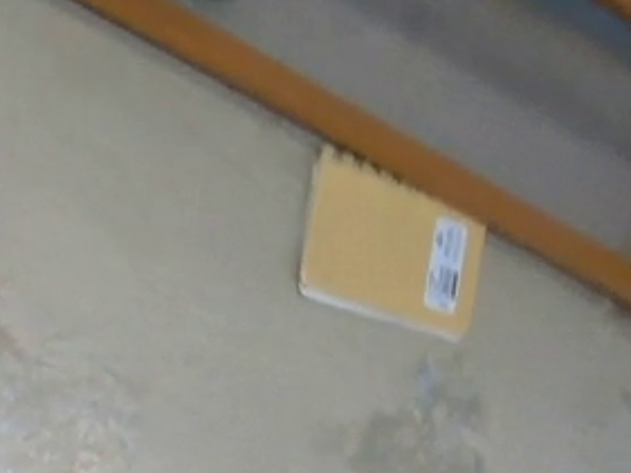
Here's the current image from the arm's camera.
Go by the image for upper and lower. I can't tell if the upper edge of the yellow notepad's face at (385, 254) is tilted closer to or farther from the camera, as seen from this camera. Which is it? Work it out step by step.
Normal (right, down, forward): (0.54, -0.27, -0.80)
Result: Farther.
